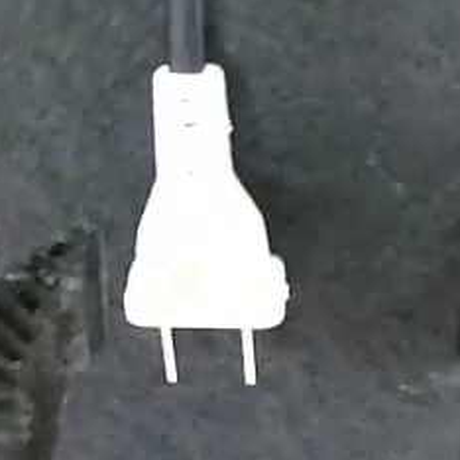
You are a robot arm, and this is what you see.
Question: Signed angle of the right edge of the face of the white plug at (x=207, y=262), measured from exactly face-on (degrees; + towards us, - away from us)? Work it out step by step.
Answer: Normal (right, down, forward): x=0.17, y=0.33, z=-0.93
Result: -9

